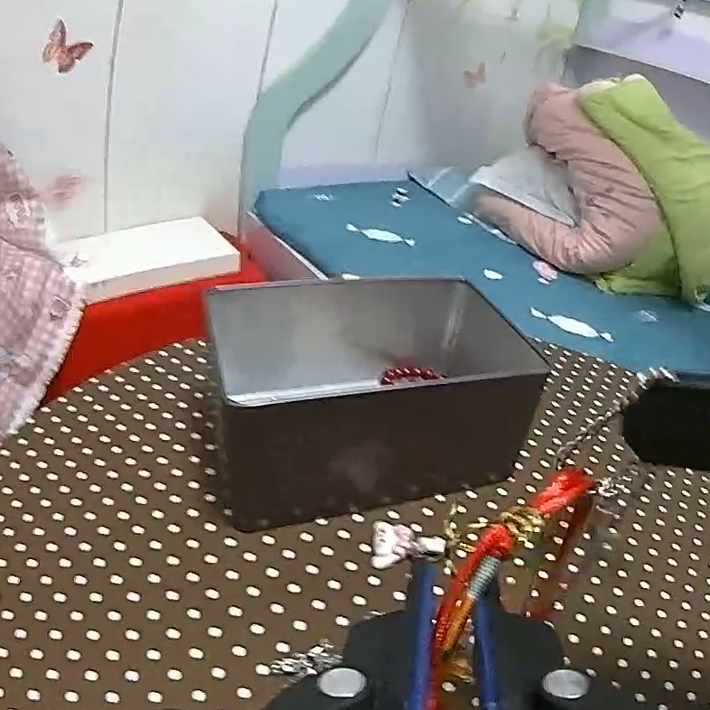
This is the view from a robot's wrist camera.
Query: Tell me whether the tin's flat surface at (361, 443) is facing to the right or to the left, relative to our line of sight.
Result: right
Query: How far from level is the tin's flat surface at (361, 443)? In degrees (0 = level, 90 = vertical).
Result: 89°
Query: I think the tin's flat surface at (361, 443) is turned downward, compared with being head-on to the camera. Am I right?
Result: yes
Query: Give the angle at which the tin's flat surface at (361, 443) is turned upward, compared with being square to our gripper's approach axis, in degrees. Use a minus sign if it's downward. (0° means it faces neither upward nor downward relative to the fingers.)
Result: -30
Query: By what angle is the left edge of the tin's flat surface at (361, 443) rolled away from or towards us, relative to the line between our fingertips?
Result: 25° towards
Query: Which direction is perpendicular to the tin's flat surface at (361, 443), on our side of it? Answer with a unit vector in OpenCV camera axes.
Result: (0.31, 0.54, -0.79)
